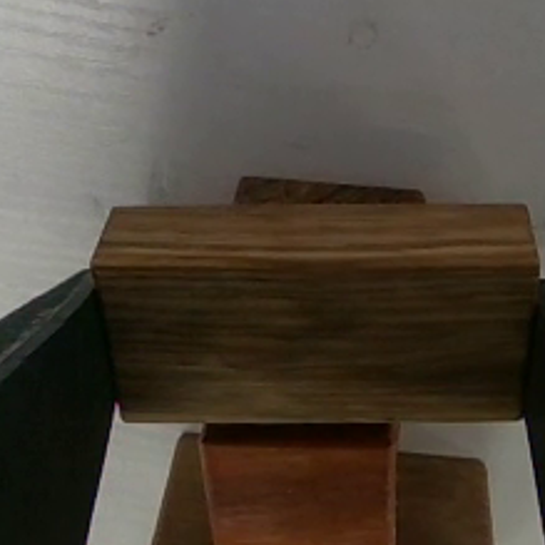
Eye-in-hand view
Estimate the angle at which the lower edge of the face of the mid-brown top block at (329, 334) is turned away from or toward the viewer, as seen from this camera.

37 degrees away.

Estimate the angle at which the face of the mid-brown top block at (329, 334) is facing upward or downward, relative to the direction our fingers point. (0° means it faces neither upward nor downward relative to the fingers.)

22 degrees up.

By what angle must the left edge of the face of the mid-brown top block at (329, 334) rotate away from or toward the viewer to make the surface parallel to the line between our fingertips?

Turn it 1 degree toward the viewer.

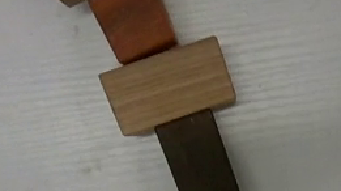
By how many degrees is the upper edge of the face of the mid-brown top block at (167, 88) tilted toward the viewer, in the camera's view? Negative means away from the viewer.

-6

